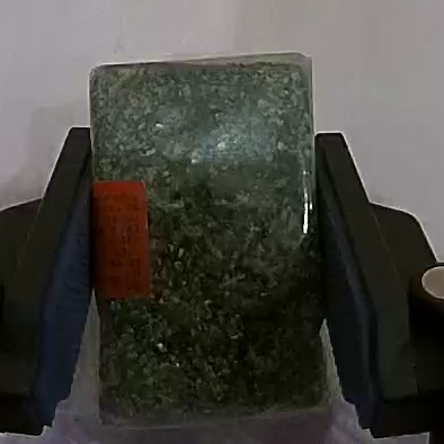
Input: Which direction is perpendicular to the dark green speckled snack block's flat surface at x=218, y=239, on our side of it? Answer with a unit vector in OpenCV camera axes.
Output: (0.00, 0.00, -1.00)
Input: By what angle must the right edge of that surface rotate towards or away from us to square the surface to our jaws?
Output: Turn it away from us by 3 degrees.
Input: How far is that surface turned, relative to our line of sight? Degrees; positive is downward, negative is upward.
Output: 2
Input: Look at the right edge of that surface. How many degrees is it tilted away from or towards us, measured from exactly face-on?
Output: Towards by 1 degree.
